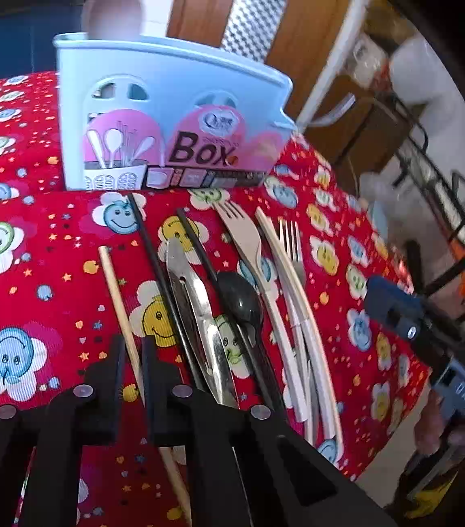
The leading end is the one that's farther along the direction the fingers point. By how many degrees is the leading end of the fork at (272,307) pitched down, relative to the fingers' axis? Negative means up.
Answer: -49
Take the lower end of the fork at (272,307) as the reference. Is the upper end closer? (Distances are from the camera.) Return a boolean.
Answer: False
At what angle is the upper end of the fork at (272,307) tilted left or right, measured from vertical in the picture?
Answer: 19 deg left
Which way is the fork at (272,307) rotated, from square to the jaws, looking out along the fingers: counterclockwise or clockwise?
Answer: Counterclockwise
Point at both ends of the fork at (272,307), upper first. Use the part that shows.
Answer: (224,197) and (301,422)
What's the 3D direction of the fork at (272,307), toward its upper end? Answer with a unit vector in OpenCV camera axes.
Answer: (-0.34, -0.87, 0.36)
